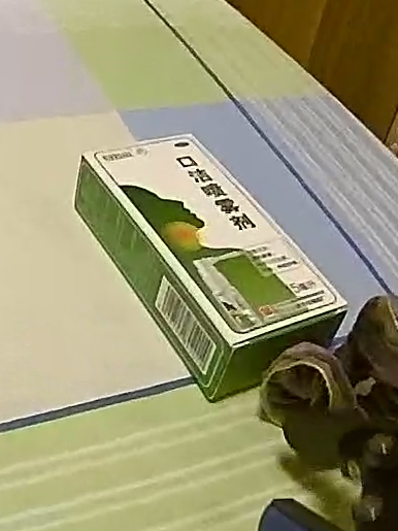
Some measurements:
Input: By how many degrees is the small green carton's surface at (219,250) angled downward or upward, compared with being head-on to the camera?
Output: up by 49 degrees
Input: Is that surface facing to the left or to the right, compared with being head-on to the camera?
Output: right
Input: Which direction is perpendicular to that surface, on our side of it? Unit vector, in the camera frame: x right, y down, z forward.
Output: [0.20, -0.72, -0.66]
